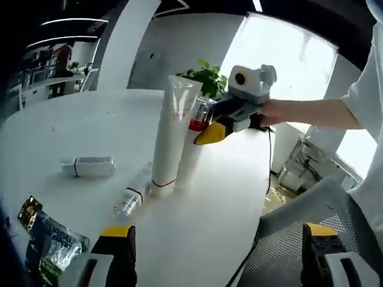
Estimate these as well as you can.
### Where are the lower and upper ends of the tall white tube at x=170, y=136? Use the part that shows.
x=162, y=197 and x=185, y=78

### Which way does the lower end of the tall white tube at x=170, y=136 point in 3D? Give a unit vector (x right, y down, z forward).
x=-0.23, y=0.89, z=0.39

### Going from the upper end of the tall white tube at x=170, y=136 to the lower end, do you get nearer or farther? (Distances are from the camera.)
Farther.

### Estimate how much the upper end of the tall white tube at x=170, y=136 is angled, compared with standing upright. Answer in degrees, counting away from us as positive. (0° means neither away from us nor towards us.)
2

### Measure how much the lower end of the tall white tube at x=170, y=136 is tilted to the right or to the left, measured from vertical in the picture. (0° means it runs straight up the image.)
To the left by 11 deg.

